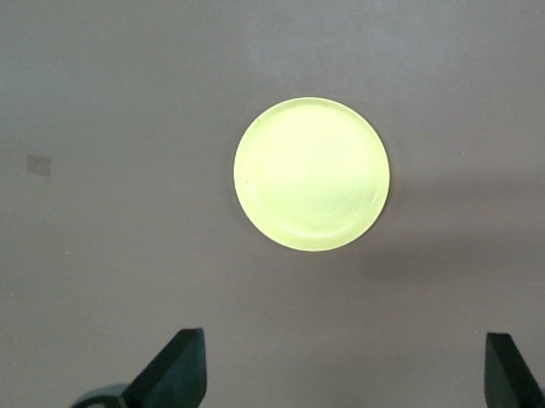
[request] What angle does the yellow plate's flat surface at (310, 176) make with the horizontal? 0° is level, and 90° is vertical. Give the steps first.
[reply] Normal (right, down, forward): x=-0.25, y=0.21, z=-0.94
Up: x=-0.25, y=0.21, z=-0.94
Result: 0 degrees.
